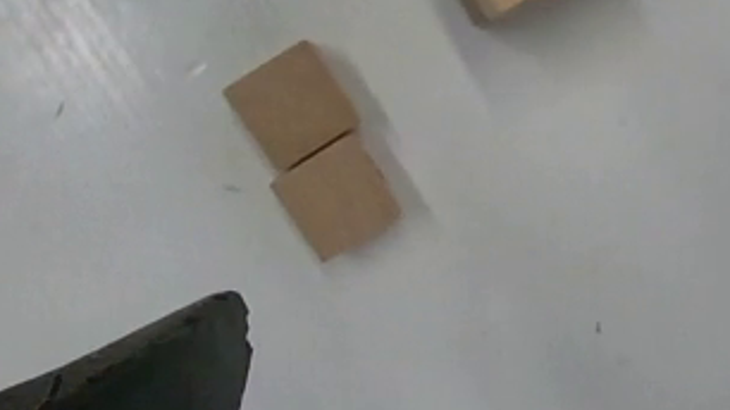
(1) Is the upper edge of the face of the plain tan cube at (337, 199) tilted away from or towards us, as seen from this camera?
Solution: Towards.
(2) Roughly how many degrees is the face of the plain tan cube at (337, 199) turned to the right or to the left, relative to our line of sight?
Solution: 0 deg.
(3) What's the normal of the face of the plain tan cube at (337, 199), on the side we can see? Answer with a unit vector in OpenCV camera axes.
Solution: [0.03, 0.16, -0.99]
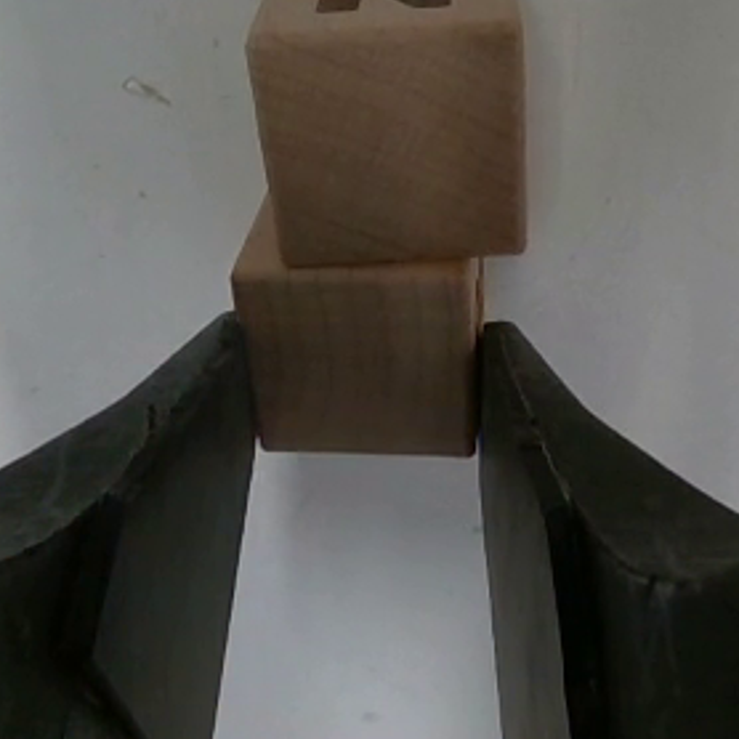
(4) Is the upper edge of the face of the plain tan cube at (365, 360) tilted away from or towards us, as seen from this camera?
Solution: Towards.
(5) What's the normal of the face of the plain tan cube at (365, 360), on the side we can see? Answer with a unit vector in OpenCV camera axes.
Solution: [-0.08, 0.64, -0.77]
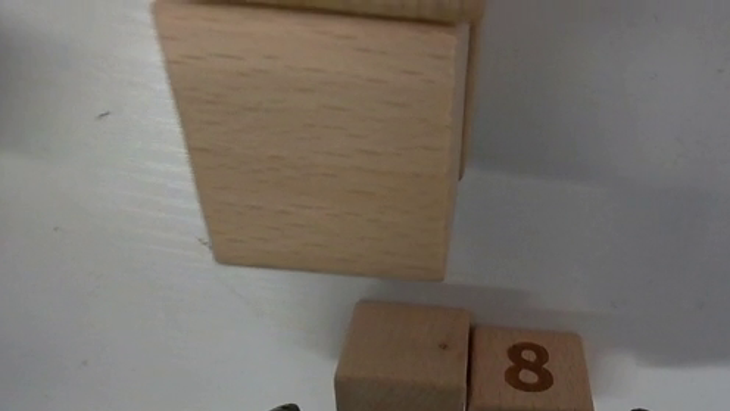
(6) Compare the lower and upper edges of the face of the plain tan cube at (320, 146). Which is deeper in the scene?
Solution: Lower.
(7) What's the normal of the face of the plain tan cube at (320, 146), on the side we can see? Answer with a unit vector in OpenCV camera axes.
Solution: [-0.17, 0.46, -0.87]
